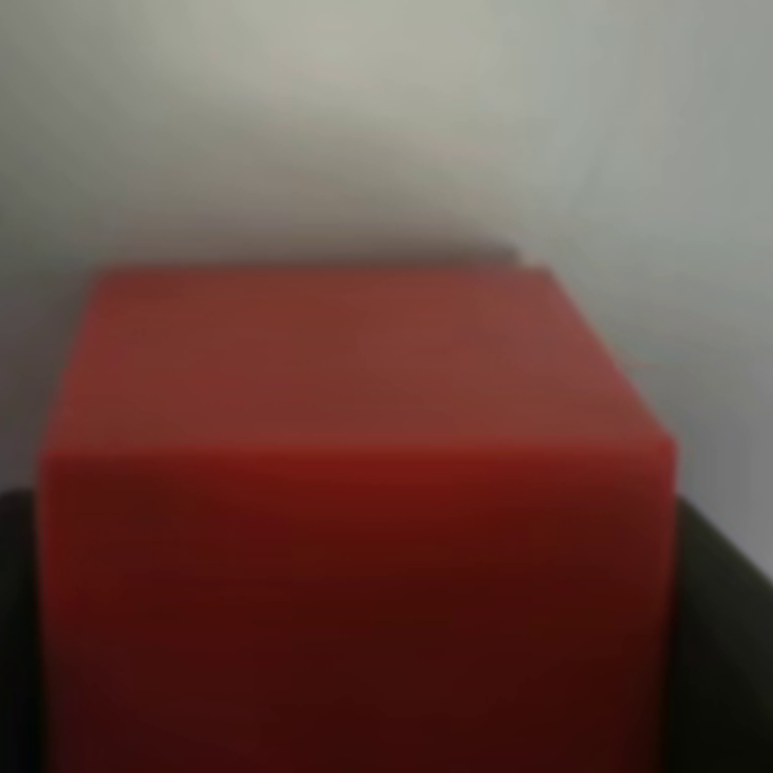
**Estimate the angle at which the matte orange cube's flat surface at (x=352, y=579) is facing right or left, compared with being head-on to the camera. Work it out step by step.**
Normal (right, down, forward): [0.12, 0.28, -0.95]
Result: Right by 6 degrees

